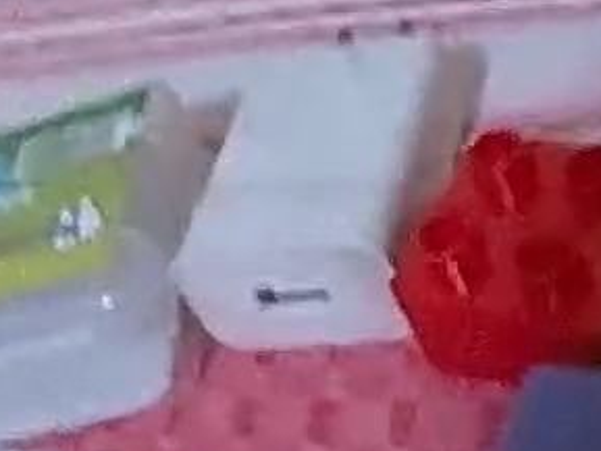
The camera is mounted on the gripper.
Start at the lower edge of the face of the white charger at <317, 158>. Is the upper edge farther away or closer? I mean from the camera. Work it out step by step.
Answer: Normal (right, down, forward): (-0.38, -0.68, -0.63)
Result: Farther away
